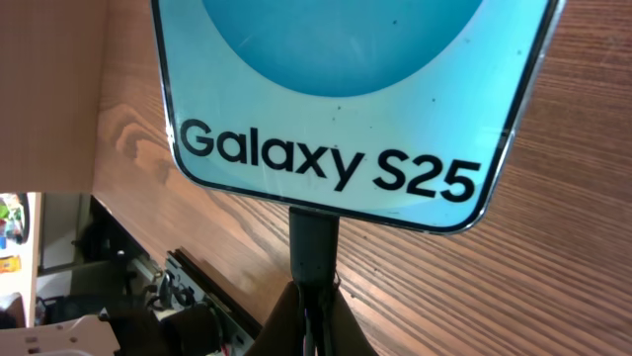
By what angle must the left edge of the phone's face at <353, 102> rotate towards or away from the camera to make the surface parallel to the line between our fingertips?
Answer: turn it towards the camera by 14°
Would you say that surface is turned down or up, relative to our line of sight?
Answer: down
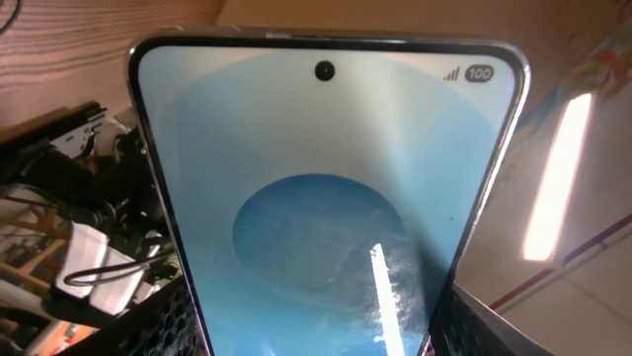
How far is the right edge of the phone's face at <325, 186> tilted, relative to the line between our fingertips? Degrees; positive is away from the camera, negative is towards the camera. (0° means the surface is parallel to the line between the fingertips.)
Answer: -2
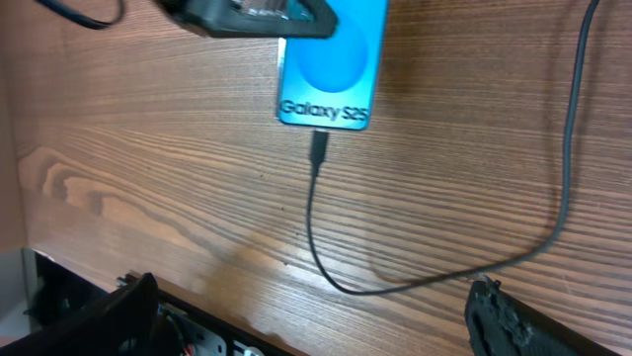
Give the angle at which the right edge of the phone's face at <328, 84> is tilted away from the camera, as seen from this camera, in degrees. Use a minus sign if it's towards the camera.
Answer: 12
